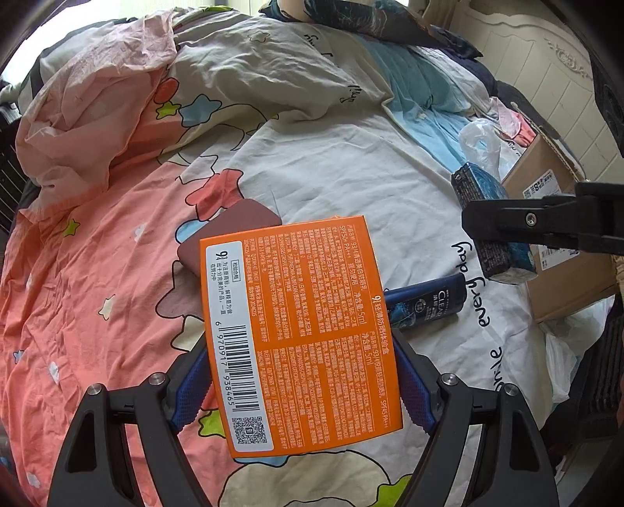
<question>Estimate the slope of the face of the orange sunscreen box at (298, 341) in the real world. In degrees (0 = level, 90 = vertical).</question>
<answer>8 degrees.</answer>
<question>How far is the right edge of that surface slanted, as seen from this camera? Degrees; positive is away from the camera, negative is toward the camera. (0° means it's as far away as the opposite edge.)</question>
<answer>0</answer>
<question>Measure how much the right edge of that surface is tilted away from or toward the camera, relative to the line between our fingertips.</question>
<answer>0 degrees.</answer>
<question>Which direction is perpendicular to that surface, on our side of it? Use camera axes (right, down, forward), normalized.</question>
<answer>(0.06, -0.32, -0.95)</answer>
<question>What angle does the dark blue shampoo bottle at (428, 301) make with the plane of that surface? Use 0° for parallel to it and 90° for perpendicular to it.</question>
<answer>4 degrees.</answer>
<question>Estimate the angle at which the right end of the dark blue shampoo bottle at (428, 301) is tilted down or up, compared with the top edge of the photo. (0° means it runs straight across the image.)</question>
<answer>Up by 19 degrees.</answer>
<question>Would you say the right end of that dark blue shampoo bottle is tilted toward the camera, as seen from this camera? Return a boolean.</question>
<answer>False</answer>
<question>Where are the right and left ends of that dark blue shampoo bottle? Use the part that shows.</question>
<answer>(467, 287) and (387, 314)</answer>
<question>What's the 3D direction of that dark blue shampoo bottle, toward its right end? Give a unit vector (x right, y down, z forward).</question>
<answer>(0.96, -0.18, 0.20)</answer>
